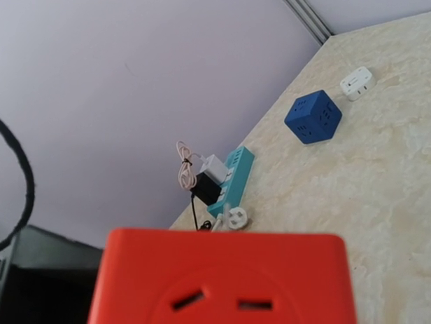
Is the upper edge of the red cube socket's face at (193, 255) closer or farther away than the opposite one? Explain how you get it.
Normal (right, down, forward): (-0.04, -0.66, -0.75)
Result: Farther away

